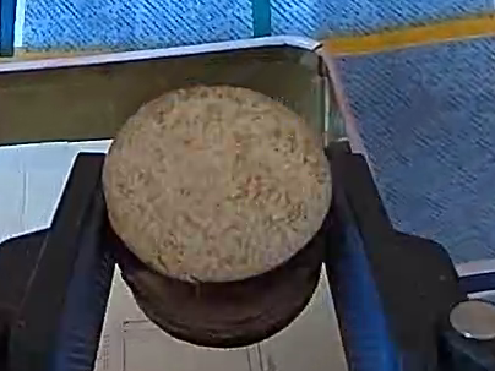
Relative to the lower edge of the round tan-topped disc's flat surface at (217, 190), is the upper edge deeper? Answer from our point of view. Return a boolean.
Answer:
True
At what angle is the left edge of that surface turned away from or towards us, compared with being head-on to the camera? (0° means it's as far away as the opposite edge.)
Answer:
Away from us by 4 degrees
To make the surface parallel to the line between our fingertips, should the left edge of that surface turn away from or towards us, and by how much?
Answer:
Turn it towards us by 4 degrees
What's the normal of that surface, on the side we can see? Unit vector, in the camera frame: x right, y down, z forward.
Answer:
(-0.03, -0.44, -0.90)
